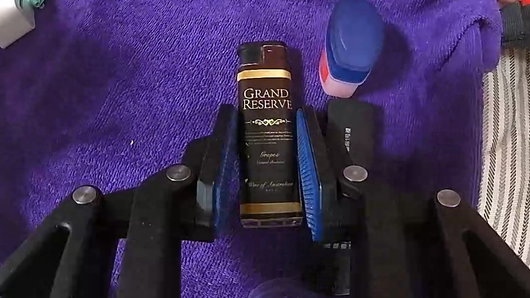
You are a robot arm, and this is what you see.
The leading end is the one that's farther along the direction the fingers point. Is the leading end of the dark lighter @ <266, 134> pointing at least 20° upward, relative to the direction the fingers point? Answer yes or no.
Yes.

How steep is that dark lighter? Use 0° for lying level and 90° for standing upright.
0°.

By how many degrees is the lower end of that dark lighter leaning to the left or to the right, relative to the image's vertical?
4° right.

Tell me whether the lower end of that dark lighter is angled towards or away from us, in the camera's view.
Towards.

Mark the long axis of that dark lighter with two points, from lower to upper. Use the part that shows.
<272, 227> and <260, 41>

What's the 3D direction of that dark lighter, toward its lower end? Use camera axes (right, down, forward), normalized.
[0.06, 0.97, -0.22]

